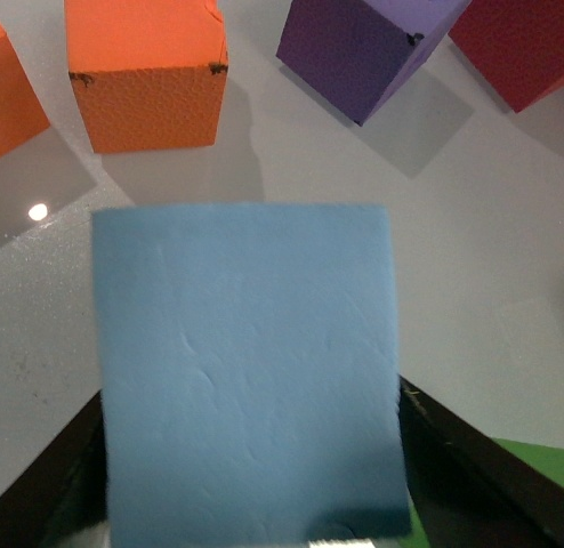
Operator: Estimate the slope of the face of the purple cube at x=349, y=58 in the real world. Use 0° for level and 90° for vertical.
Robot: 88 deg
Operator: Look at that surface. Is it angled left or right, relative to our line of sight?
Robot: left
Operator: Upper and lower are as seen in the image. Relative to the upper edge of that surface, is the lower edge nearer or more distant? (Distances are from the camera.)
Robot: more distant
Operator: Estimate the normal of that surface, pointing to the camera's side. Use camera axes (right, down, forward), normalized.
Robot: (-0.63, 0.71, -0.31)
